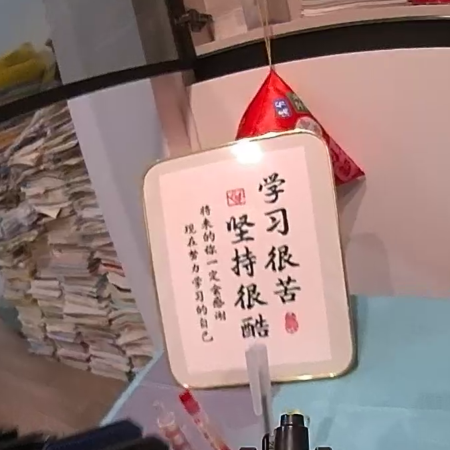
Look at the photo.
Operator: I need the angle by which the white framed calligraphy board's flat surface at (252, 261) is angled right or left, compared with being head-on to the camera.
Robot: Left by 13°
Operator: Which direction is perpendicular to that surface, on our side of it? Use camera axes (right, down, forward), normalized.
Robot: [-0.28, -0.07, -0.96]
